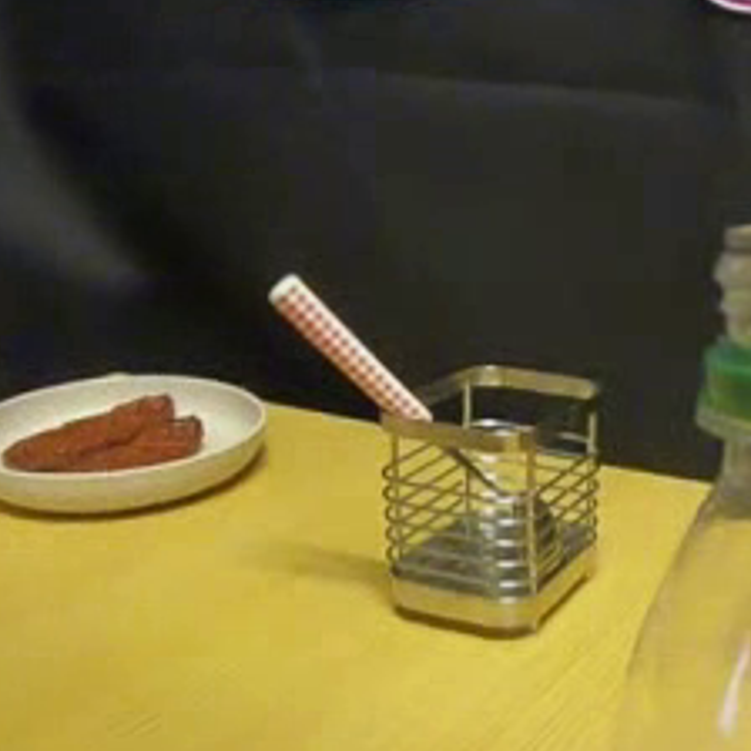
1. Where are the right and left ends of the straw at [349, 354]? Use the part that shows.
[424, 425] and [275, 282]
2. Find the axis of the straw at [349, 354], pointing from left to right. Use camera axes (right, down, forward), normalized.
(0.60, 0.63, 0.49)
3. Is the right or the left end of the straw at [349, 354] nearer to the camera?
the left end
